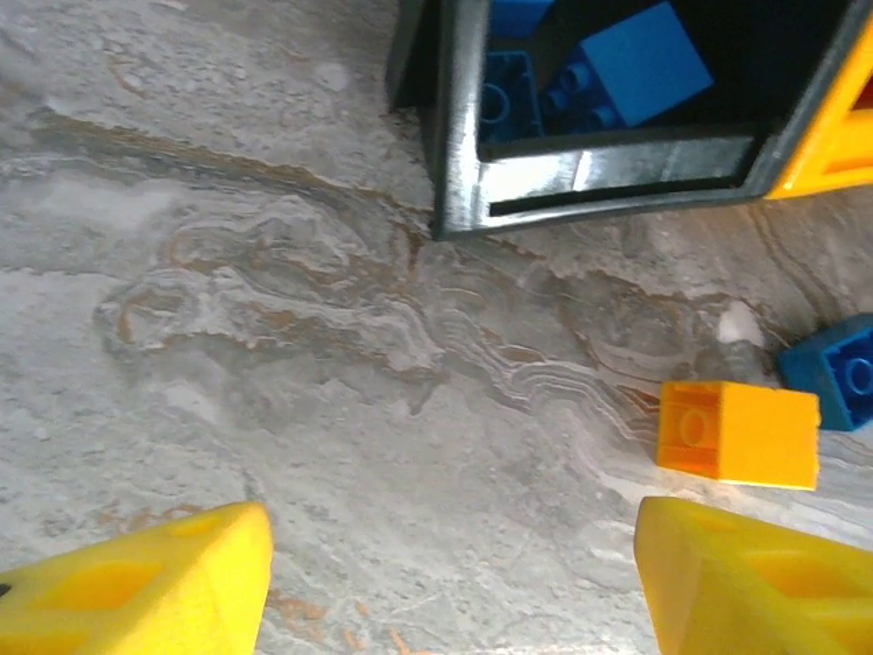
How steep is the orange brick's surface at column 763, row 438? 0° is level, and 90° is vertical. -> 1°
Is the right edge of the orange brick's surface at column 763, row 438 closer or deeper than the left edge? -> deeper
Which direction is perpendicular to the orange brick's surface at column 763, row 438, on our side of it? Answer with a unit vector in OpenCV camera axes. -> [0.22, -0.12, -0.97]
